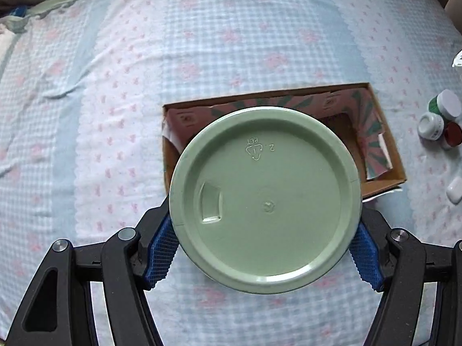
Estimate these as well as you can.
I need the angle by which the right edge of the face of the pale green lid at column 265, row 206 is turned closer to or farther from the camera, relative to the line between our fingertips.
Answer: farther by 2°
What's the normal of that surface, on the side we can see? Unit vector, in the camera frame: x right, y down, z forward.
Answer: (-0.08, -0.03, -1.00)
